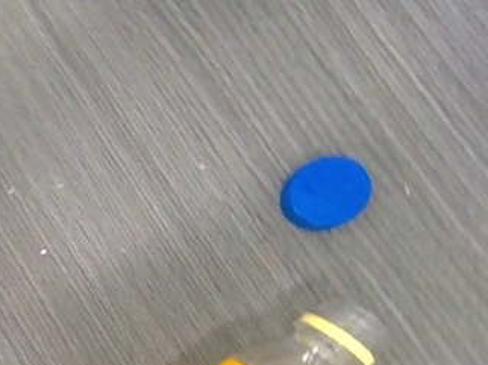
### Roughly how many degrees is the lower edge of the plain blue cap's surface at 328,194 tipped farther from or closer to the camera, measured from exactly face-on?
7° closer

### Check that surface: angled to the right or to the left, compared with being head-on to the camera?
right

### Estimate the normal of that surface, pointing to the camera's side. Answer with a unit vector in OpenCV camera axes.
[0.15, -0.14, -0.98]

